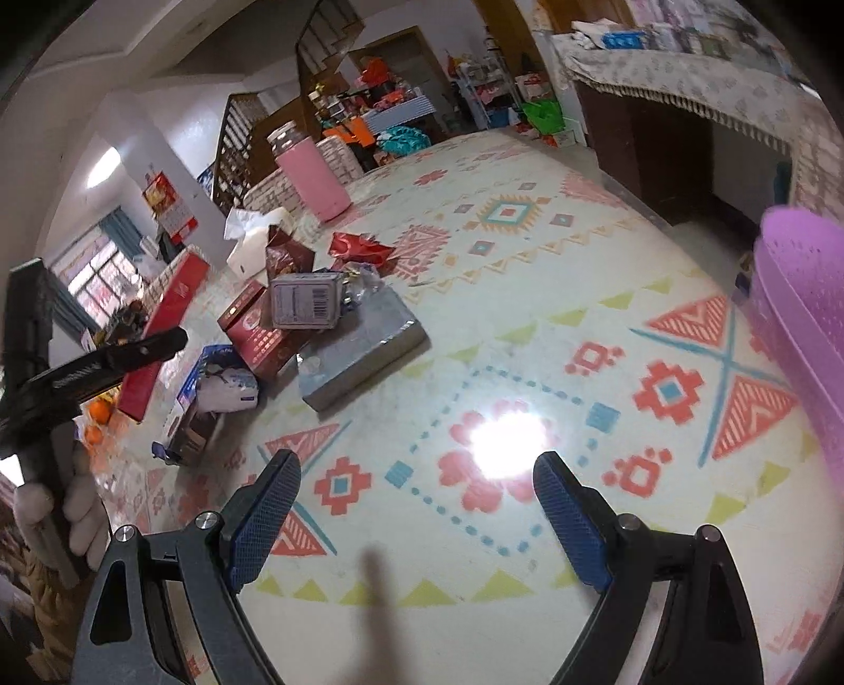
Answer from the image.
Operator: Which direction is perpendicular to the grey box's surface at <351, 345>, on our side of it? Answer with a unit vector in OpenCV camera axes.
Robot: x=-0.40, y=-0.63, z=-0.66
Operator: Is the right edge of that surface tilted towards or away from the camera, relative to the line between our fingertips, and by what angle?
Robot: 24 degrees towards the camera
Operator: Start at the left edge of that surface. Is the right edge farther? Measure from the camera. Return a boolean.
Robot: false
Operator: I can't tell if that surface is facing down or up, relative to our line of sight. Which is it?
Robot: up
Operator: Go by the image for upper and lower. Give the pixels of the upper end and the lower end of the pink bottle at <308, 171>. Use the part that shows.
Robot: <279, 127> and <337, 215>
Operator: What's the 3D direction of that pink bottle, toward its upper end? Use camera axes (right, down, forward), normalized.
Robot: x=-0.41, y=-0.67, z=-0.62
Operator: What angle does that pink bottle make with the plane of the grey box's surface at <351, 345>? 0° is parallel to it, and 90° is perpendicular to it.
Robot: 87 degrees
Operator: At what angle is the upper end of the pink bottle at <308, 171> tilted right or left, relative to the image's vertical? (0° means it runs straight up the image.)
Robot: 33 degrees left
